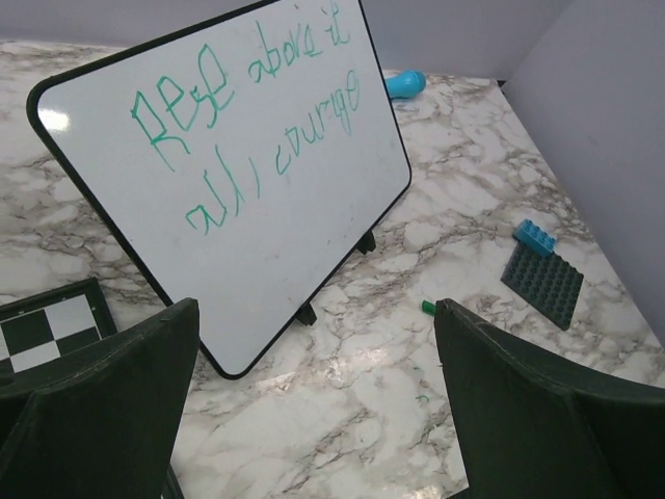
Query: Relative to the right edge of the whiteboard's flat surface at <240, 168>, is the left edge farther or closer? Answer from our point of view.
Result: Closer.
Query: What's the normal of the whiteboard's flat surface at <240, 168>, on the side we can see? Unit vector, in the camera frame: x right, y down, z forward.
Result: [0.75, 0.05, -0.66]
